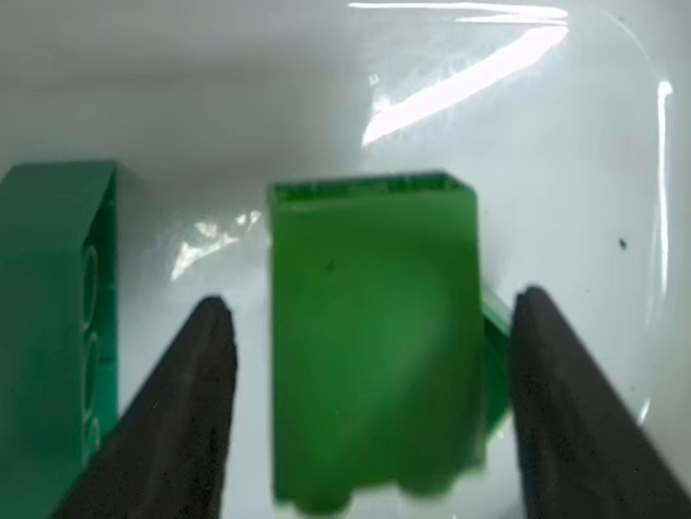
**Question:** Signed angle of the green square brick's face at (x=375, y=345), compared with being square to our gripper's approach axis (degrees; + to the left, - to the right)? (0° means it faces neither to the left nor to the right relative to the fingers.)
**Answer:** -8

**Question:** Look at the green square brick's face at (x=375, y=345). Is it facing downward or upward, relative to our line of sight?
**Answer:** down

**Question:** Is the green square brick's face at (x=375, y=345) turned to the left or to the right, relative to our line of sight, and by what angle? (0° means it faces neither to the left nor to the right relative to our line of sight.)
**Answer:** 9° right

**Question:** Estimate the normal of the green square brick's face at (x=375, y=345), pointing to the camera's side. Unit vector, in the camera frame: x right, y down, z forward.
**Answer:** [0.10, 0.30, -0.95]

